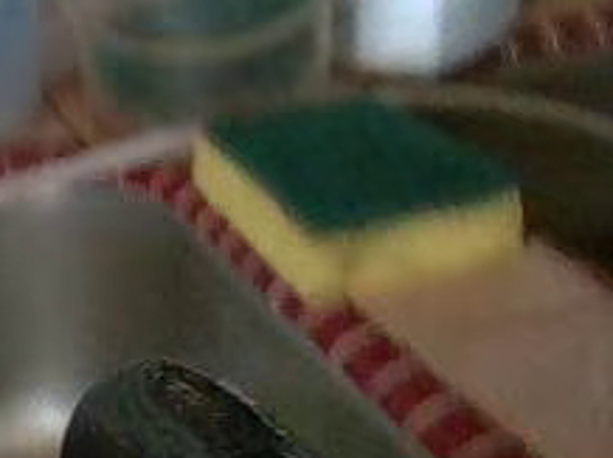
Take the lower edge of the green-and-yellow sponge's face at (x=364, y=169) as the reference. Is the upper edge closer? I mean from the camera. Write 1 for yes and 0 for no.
0

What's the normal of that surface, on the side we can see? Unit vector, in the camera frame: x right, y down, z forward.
[0.05, -0.84, -0.54]

